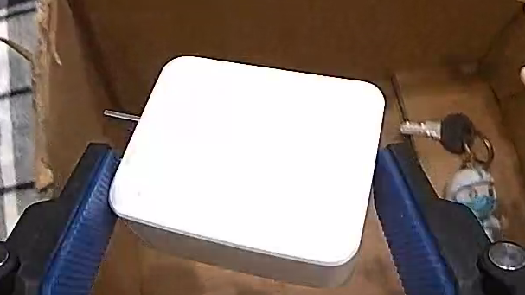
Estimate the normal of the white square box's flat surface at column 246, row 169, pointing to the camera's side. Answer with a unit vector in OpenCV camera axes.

x=-0.06, y=-0.45, z=-0.89

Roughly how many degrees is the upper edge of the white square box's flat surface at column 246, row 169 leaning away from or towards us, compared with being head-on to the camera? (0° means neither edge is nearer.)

Away by 25 deg.

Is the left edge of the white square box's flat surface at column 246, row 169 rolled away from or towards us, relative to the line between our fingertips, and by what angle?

Away by 6 deg.

